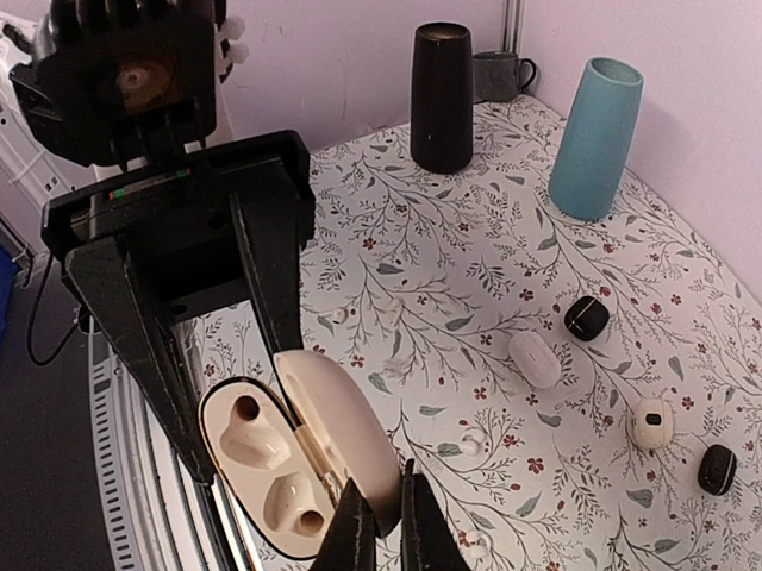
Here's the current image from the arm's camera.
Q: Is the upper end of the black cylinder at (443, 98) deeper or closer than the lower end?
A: closer
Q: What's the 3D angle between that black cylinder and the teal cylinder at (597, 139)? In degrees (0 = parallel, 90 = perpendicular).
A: 1°
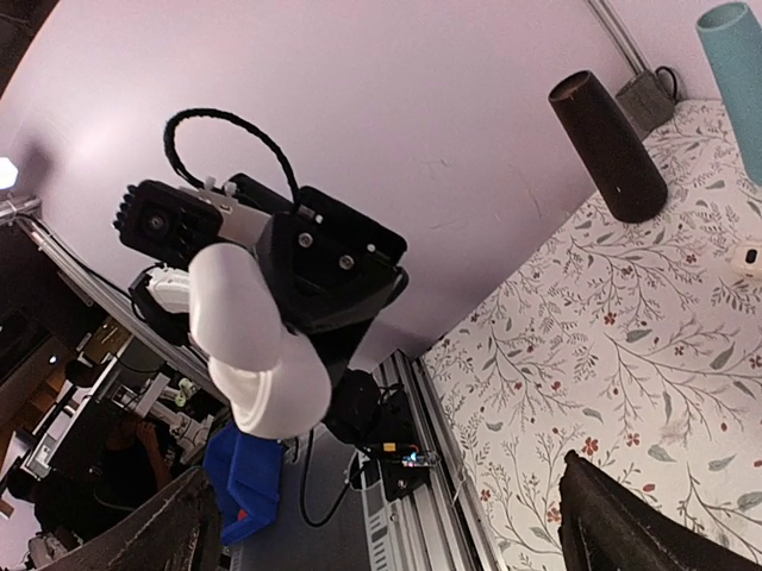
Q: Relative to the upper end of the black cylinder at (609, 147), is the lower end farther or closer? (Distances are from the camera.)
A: farther
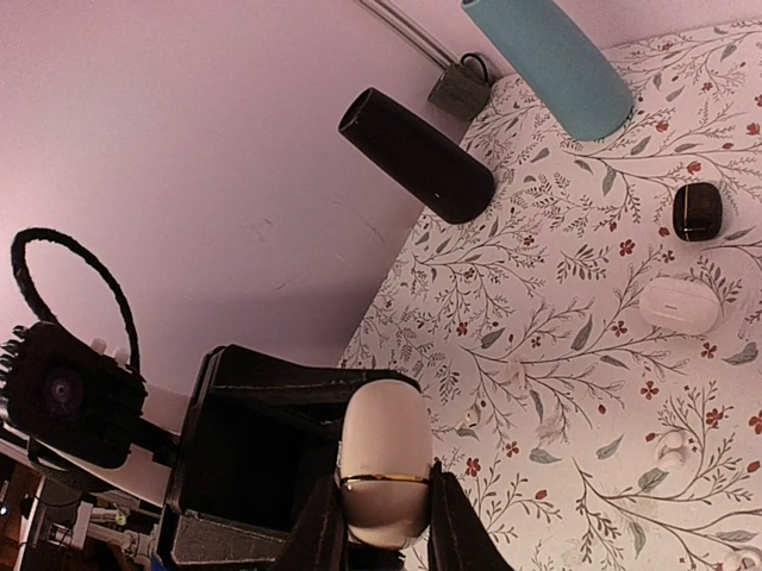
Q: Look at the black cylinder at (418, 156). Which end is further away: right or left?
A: right
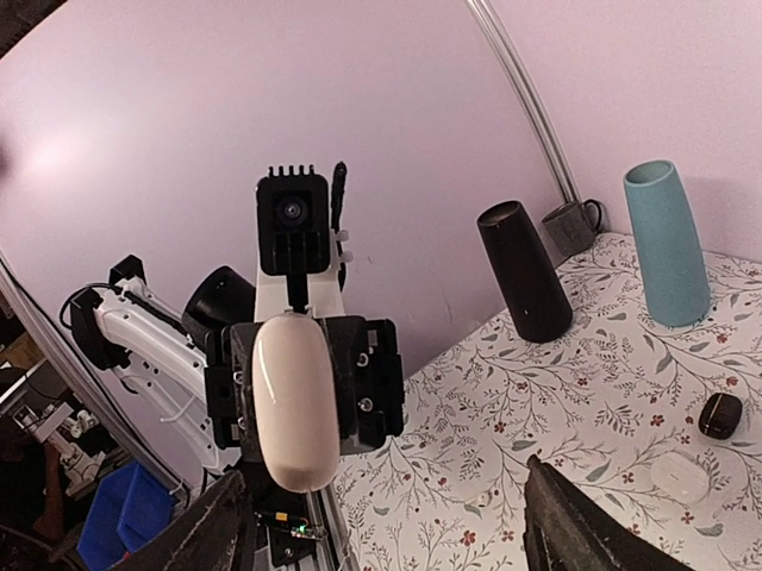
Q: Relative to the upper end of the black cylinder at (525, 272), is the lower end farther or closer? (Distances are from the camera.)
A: farther
